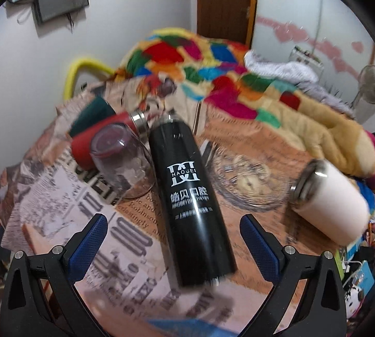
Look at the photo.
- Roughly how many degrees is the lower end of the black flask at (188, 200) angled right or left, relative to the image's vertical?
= 15° right
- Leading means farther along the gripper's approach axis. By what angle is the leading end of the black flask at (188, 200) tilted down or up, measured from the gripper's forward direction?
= 46° up
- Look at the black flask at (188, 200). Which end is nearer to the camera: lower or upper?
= the lower end
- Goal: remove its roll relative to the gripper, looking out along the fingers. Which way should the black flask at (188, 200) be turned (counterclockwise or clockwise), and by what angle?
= turn it 17° clockwise
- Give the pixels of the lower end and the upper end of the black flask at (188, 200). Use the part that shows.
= (209, 285) and (164, 114)
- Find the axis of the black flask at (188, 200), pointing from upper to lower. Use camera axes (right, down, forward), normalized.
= (0.26, 0.84, -0.47)
